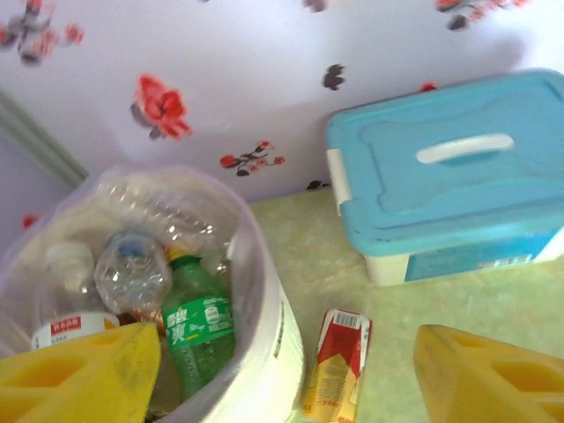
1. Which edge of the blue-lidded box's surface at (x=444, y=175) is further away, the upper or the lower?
The upper edge.
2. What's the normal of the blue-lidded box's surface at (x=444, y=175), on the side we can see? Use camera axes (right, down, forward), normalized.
x=-0.22, y=-0.57, z=-0.80
